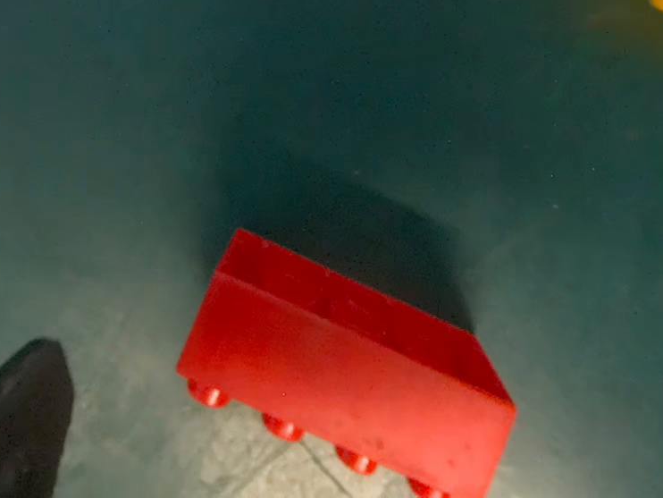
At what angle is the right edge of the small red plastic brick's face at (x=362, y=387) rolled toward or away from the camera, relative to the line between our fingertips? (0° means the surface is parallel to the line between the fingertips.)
5 degrees away
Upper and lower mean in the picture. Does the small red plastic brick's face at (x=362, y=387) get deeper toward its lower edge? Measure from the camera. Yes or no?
Yes
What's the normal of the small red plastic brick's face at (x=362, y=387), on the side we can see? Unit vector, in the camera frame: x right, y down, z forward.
[0.02, 0.33, -0.94]
